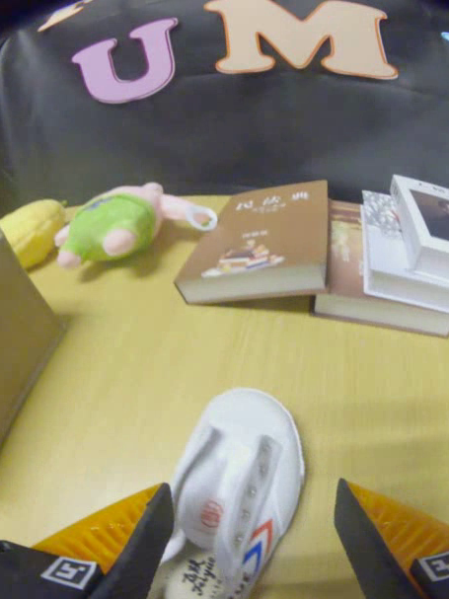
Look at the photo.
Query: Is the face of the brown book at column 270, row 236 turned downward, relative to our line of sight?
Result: No
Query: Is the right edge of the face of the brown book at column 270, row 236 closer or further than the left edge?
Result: Closer
